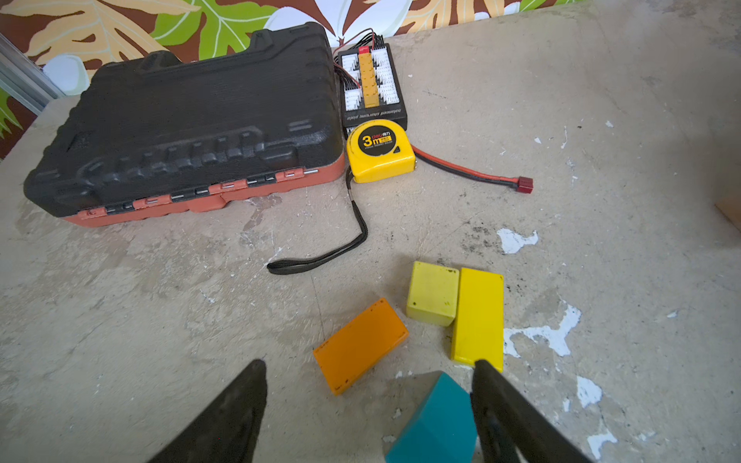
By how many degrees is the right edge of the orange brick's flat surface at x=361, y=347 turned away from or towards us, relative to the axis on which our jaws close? 6 deg towards us
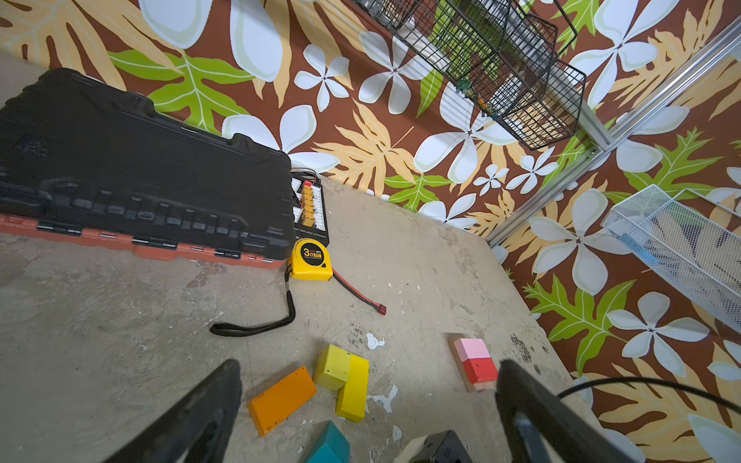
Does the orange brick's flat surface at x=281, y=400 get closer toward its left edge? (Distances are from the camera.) yes
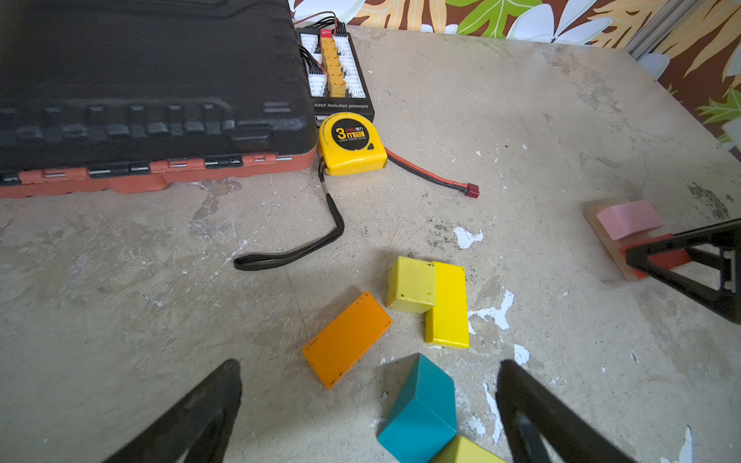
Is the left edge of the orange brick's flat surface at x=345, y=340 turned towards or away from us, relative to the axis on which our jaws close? towards us
